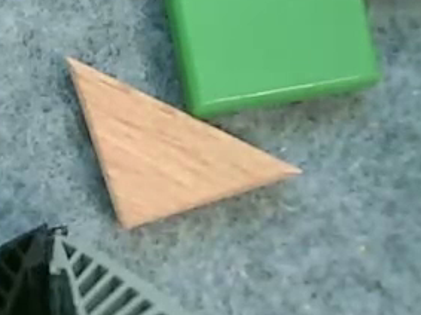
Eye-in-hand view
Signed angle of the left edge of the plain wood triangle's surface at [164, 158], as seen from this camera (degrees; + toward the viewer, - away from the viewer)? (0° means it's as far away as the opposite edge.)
4
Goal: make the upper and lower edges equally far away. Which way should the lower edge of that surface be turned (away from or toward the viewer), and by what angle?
Turn it 3° away from the viewer
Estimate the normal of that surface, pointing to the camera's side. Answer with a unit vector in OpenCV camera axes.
[0.13, -0.05, -0.99]
